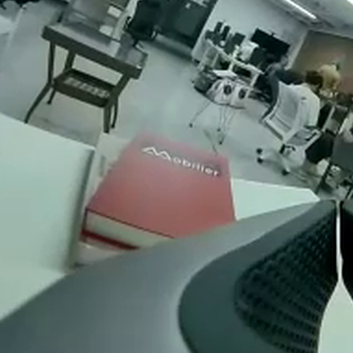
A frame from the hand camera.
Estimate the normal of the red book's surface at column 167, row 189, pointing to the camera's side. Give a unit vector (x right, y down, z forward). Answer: [0.30, -0.81, -0.50]
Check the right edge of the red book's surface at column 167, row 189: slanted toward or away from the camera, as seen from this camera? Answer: away from the camera
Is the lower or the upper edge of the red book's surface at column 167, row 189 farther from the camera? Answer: the upper edge
